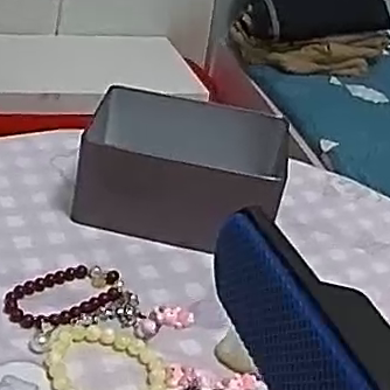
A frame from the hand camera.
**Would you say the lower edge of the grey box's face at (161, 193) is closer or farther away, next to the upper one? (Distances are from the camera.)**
farther away

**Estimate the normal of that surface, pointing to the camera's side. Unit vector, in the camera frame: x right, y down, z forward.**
(-0.14, 0.51, -0.85)

